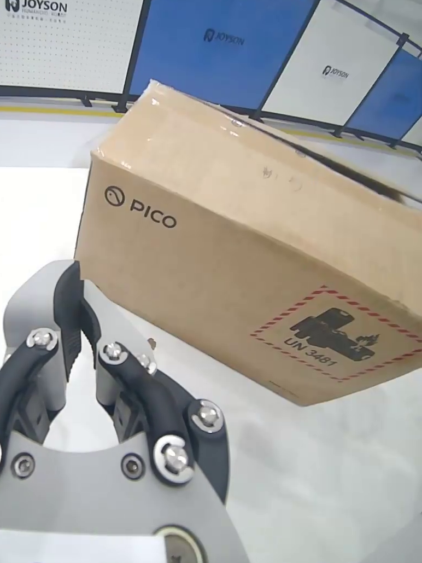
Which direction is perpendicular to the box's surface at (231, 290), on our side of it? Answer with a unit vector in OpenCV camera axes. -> (-0.17, 0.67, -0.72)
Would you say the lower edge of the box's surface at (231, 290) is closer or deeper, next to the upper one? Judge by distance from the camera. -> deeper
